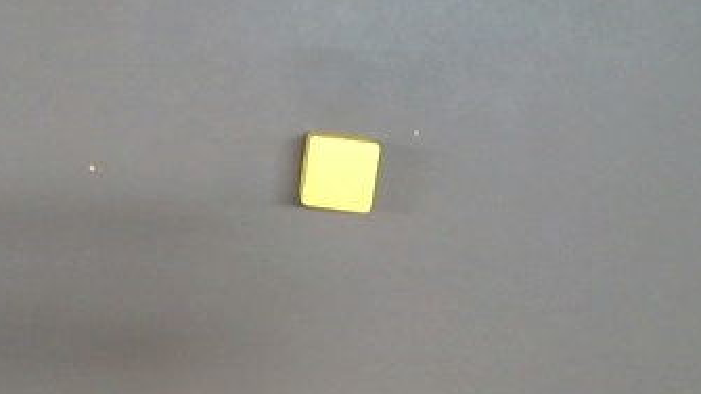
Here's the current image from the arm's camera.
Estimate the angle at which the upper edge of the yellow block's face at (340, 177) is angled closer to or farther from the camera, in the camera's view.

5 degrees closer

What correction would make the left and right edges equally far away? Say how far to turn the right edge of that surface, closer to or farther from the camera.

turn it 3 degrees closer to the camera

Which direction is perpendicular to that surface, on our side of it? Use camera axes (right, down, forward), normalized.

(0.06, 0.11, -0.99)

